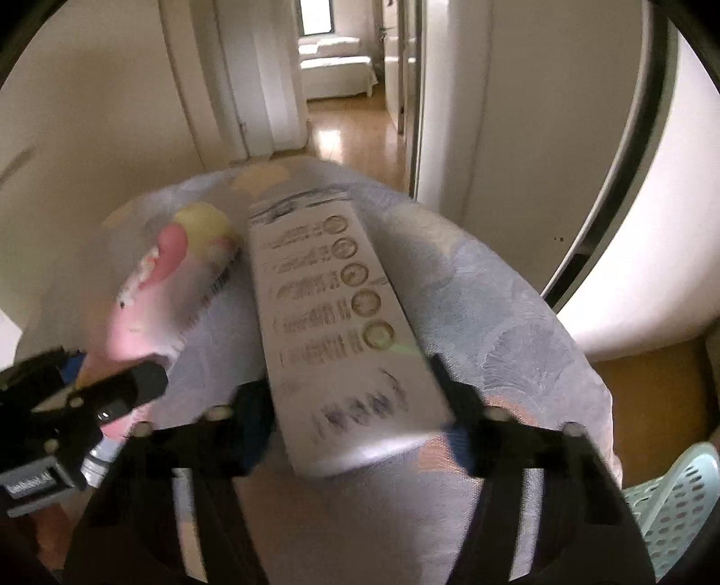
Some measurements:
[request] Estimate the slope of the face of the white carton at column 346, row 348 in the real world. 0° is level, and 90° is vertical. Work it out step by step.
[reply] Normal (right, down, forward): x=-0.07, y=-0.53, z=-0.84
Up: x=-0.05, y=-0.55, z=-0.83
Result: 2 degrees
